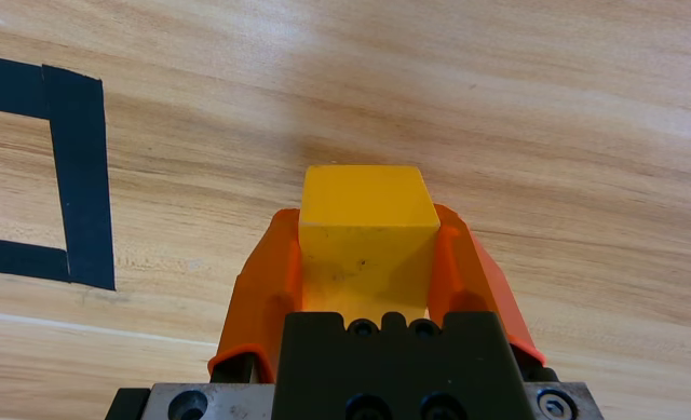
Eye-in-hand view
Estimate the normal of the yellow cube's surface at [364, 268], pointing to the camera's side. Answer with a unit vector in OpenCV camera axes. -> x=0.01, y=0.56, z=-0.83
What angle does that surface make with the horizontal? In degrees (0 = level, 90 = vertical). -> 1°
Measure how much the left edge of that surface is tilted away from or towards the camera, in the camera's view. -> Towards by 4°
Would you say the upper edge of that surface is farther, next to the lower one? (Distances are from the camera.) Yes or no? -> No
